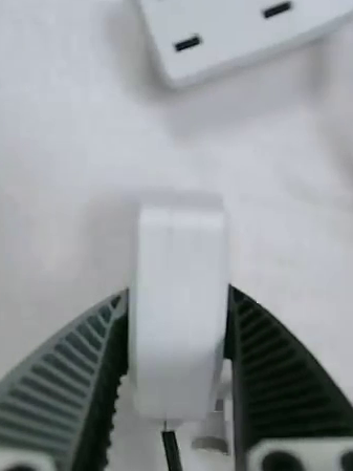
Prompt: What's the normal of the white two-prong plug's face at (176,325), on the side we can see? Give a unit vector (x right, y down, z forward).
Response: [0.05, 0.19, -0.98]

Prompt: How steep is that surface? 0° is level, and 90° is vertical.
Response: 12 degrees

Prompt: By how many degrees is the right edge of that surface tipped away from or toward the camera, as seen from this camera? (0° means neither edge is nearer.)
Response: away by 3 degrees

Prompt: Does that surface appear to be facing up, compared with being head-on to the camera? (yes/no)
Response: no

